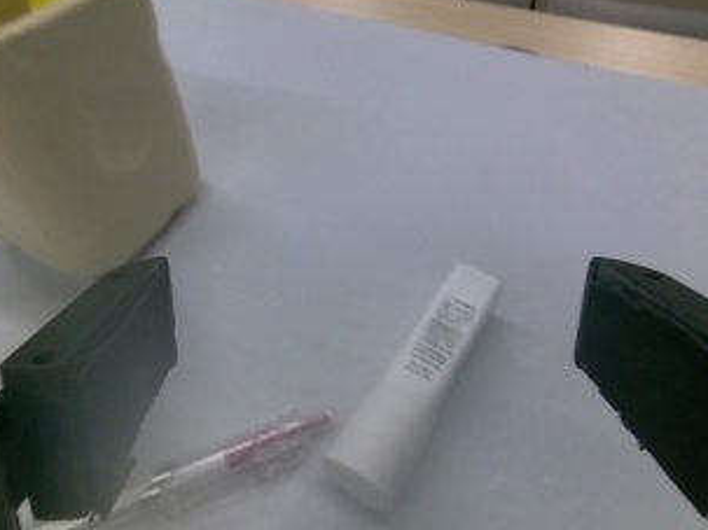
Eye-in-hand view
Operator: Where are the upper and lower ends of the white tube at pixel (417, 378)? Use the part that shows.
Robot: (481, 270) and (350, 492)
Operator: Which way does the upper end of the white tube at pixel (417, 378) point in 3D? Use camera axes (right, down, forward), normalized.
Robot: [0.52, -0.65, 0.55]
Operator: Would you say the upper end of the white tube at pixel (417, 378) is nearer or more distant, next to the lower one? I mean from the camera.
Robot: more distant
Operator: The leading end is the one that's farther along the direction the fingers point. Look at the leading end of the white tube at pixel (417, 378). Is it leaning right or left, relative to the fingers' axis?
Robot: right
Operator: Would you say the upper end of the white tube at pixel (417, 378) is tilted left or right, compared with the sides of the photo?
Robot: right
